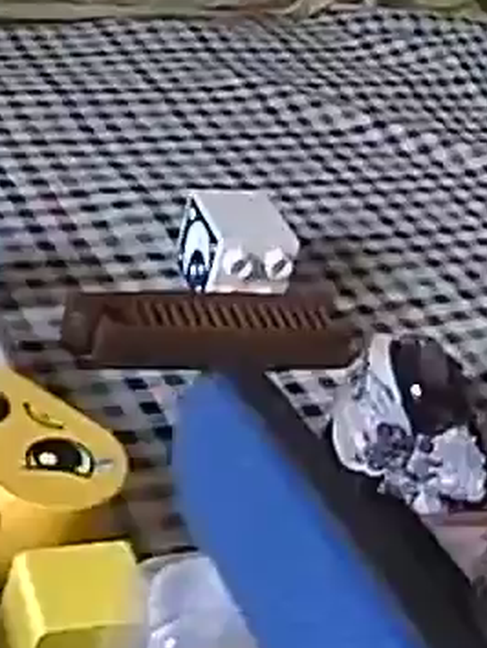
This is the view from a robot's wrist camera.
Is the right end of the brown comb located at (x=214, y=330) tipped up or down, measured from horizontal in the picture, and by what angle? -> Down by 2°
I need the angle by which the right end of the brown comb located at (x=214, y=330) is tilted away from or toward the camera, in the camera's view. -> Away from the camera by 22°
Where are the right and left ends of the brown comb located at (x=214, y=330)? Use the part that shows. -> (x=365, y=334) and (x=61, y=323)
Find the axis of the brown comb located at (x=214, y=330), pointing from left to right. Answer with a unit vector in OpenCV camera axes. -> (0.92, 0.05, 0.39)
